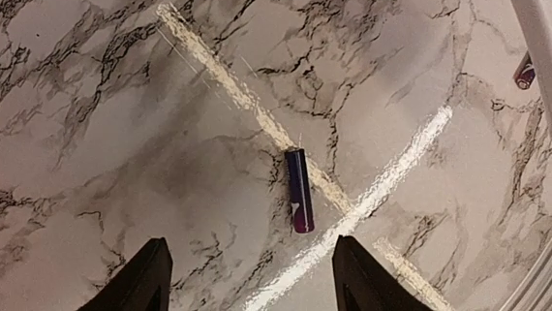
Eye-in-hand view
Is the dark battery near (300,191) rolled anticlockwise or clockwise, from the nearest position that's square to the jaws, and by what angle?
Anticlockwise by 7 degrees
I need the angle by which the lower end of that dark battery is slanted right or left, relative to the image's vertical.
Right by 7 degrees
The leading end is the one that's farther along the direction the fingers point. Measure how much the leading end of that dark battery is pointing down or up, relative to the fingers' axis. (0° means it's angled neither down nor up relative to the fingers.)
Up by 57 degrees
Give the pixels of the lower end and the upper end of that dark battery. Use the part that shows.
(304,233) and (294,149)
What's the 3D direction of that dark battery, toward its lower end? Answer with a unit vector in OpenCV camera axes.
x=0.13, y=0.99, z=0.07
